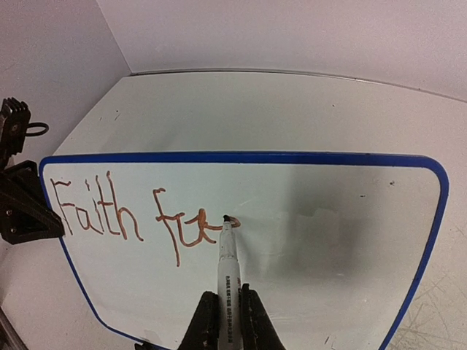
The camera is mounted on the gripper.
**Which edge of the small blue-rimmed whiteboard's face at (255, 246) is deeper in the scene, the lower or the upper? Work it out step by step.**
Normal (right, down, forward): (-0.25, 0.34, -0.91)
Result: Lower

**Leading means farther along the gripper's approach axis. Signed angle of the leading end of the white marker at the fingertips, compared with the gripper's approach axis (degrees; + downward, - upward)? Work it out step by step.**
Ends: upper (226, 215); lower (231, 349)
Axis, lower to upper (right, down, forward): (-0.04, -0.35, 0.94)
Fingers: (-0.02, -0.44, 0.90)
Result: 6

